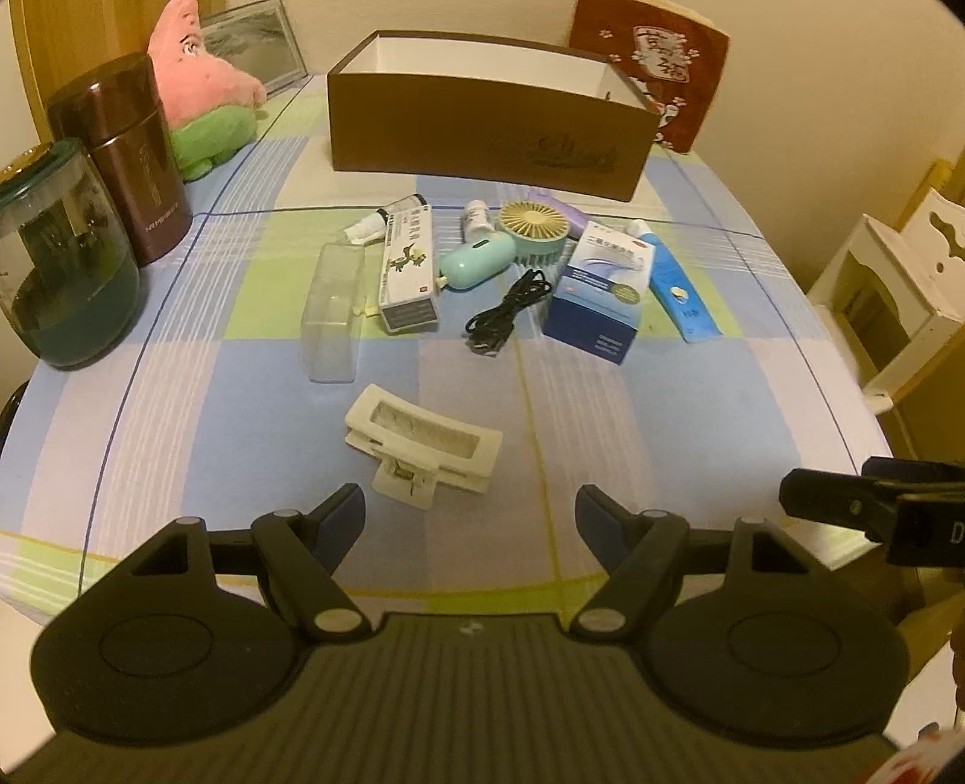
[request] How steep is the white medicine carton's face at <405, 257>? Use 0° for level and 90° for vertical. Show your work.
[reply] Normal (right, down, forward): [-0.18, -0.59, -0.79]
Up: [0.12, -0.56, -0.82]
Result: 17 degrees.
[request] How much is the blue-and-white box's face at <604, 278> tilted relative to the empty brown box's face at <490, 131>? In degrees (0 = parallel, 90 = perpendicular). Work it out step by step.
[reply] Normal (right, down, forward): [0.12, -0.58, -0.81]
Other normal: [-0.02, 0.85, -0.52]
Result: 86 degrees.
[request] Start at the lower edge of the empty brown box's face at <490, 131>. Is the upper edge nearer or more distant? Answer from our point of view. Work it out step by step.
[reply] Normal (right, down, forward): [-0.02, 0.85, -0.52]
Result: Nearer.
